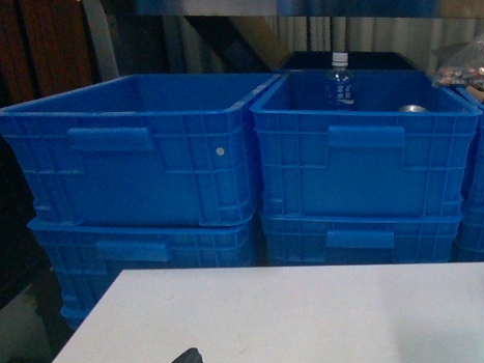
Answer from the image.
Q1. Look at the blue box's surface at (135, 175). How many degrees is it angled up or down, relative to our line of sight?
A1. Down by 24 degrees

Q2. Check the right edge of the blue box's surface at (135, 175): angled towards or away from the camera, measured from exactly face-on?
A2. Towards

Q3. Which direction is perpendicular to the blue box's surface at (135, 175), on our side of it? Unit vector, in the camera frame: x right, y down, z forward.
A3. x=-0.21, y=0.37, z=-0.91

